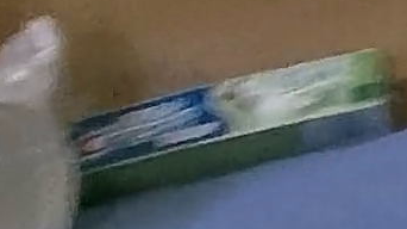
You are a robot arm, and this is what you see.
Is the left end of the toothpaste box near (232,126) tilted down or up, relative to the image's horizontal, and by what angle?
Down by 14°
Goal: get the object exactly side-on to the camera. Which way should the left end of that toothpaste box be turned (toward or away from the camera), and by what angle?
Turn it toward the camera by 13°
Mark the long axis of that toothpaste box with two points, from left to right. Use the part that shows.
(75,168) and (392,90)
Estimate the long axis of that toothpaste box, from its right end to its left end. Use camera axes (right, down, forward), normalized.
x=-0.95, y=0.20, z=0.24
